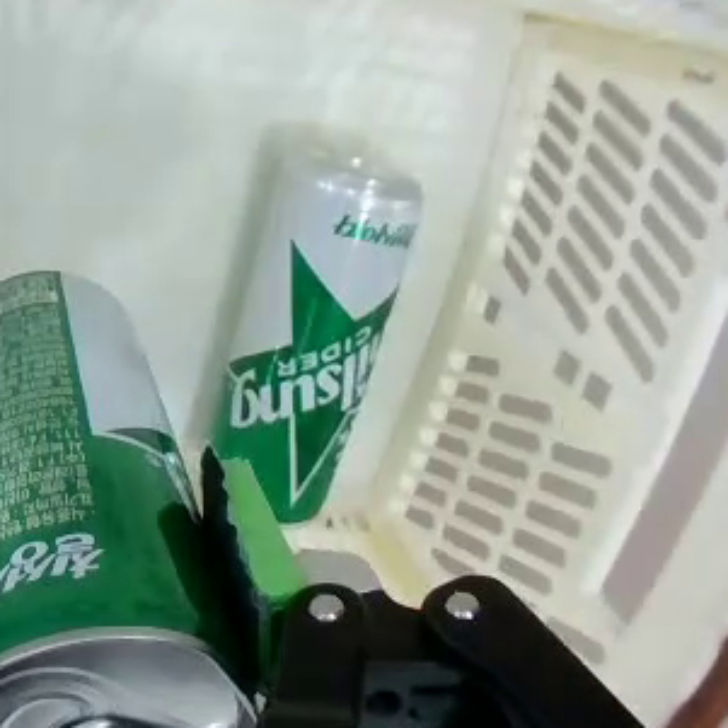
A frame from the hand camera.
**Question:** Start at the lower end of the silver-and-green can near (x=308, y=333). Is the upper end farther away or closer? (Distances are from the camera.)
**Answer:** Closer.

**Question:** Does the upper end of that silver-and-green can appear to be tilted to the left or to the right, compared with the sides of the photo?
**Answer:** Right.

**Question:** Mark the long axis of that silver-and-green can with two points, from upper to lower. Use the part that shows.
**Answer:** (x=345, y=149) and (x=263, y=516)

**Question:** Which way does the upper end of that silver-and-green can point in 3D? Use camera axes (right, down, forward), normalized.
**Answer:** [0.23, -0.92, -0.33]

